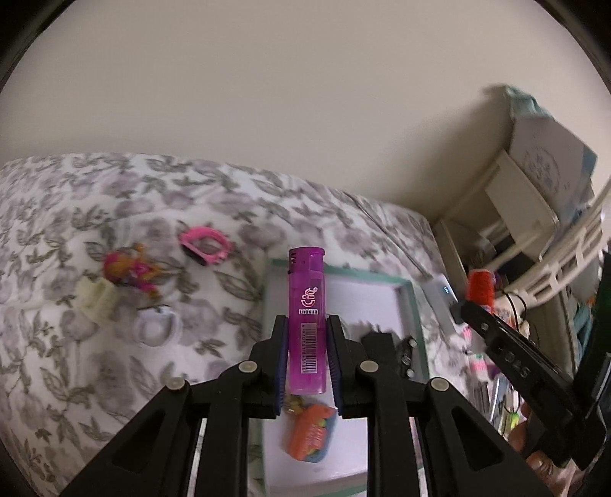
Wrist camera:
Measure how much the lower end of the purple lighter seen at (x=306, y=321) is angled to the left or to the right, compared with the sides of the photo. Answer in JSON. {"direction": "none", "degrees": 0}
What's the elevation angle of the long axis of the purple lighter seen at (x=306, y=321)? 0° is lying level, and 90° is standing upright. 15°
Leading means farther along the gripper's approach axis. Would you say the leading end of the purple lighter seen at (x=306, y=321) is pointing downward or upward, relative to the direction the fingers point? up
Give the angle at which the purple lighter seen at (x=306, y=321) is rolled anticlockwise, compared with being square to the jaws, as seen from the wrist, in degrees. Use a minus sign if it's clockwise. 1
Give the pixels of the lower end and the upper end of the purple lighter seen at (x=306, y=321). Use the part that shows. (x=307, y=394) and (x=306, y=247)
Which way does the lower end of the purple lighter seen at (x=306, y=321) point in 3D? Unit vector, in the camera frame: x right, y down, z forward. [0.01, 0.94, -0.34]
